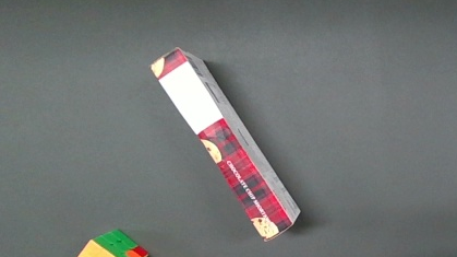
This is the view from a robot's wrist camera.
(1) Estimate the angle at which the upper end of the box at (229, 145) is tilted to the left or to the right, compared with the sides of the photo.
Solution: left by 33 degrees
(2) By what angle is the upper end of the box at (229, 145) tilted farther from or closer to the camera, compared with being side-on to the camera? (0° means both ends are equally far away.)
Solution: farther by 6 degrees
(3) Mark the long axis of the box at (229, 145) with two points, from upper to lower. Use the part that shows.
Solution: (169, 52) and (285, 230)
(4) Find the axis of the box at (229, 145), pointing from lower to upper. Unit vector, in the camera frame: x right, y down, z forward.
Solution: [-0.52, -0.84, 0.14]
